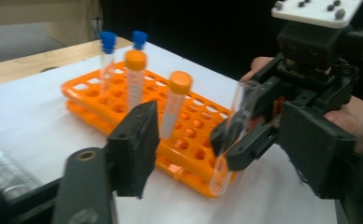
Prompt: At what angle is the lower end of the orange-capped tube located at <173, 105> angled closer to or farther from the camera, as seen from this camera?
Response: farther by 46°

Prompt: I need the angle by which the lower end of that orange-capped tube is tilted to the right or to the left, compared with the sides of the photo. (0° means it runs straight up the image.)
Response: left by 17°

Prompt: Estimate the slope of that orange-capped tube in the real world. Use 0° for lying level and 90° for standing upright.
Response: 81°

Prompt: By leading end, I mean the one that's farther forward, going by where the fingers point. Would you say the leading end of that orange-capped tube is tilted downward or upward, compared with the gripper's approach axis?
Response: down

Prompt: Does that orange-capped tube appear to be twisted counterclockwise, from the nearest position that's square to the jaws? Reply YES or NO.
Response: NO

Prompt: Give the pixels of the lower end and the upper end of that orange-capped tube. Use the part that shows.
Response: <163, 138> and <184, 72>

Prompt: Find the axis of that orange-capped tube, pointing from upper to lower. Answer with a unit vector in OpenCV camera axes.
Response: (-0.24, 0.66, 0.71)

